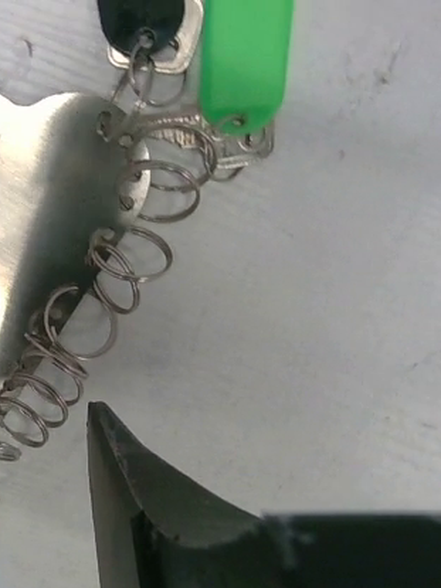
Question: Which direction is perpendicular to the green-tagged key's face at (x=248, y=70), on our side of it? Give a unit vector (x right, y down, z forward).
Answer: [0.17, 0.19, -0.97]

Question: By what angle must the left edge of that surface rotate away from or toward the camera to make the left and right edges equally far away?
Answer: turn it 12° away from the camera

